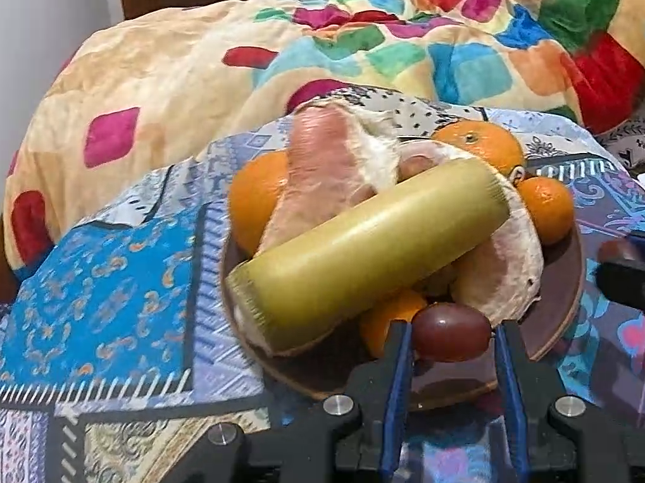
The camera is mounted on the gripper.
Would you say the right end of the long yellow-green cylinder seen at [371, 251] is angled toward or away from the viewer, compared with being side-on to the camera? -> away from the viewer
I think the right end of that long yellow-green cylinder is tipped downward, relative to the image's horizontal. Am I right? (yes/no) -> no
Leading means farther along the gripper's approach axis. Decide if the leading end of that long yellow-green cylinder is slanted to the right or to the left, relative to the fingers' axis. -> to the right
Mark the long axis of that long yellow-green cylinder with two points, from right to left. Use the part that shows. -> [502, 179] and [241, 324]
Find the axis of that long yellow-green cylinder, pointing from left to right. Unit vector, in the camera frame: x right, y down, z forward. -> [0.88, -0.46, 0.11]
